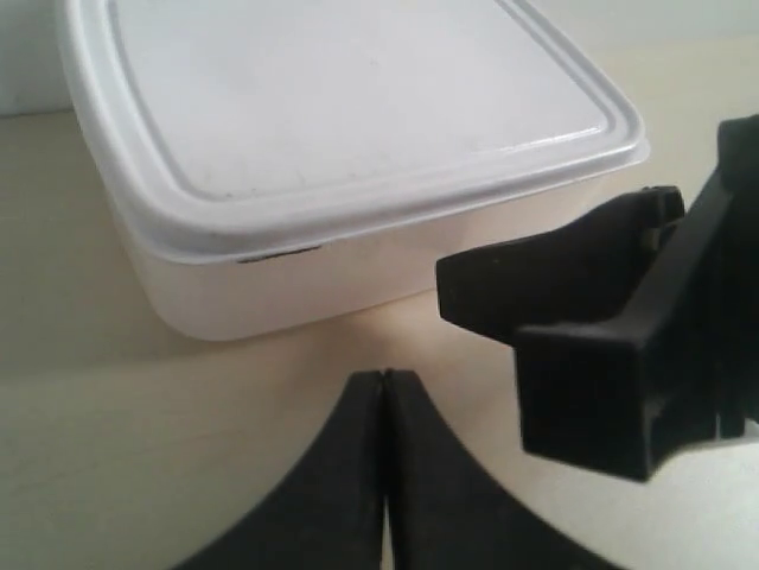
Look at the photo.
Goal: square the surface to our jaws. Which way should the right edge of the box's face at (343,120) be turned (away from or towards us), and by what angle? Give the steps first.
Normal (right, down, forward): x=0.25, y=-0.58, z=-0.78
Line between the fingertips: x=1.00, y=0.00, z=0.00
Result: Turn it towards us by 14°
